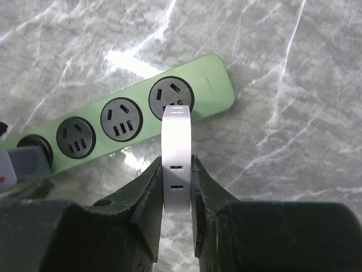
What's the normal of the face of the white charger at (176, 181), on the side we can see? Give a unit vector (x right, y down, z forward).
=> (0.00, 0.30, -0.95)
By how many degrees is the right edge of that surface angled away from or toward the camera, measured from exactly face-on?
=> 1° toward.
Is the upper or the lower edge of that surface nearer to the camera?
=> Upper.
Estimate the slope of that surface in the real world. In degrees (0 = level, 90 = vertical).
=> 16°.
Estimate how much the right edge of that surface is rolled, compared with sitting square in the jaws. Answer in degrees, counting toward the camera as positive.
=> -2
